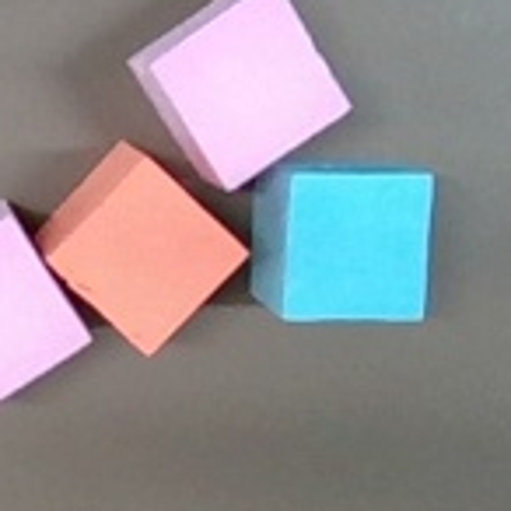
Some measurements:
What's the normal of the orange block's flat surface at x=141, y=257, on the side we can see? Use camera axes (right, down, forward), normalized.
[0.25, 0.16, -0.96]

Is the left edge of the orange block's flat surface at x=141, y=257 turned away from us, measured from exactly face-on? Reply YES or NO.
NO

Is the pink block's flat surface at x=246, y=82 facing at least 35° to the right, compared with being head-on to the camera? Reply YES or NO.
NO

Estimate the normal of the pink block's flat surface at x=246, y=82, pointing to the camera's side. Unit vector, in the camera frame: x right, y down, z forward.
[0.24, 0.17, -0.96]

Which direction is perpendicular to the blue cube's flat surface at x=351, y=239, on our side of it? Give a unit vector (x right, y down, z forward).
[0.23, 0.16, -0.96]

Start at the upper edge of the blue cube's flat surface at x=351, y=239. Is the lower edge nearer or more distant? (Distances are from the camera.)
More distant.

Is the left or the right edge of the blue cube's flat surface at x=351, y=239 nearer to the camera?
Left.

